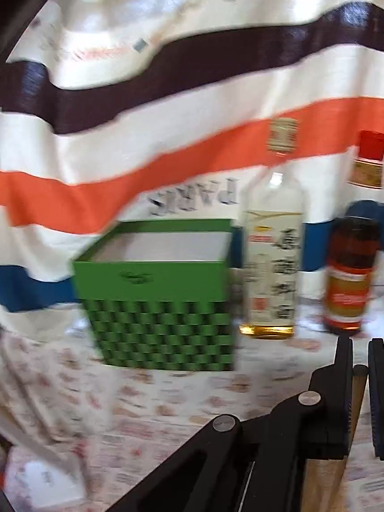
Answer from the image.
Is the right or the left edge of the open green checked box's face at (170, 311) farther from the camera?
The left edge.

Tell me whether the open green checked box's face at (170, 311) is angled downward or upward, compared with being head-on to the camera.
Downward.

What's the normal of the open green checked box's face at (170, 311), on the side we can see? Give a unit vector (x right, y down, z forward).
(-0.21, 0.40, -0.89)

